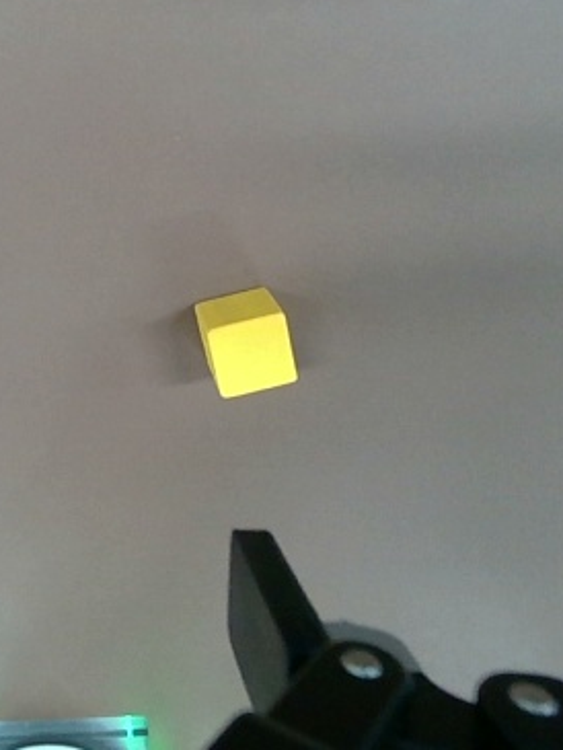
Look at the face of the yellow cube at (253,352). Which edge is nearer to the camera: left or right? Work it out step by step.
Normal (right, down, forward): x=0.25, y=0.42, z=-0.87
Result: Left

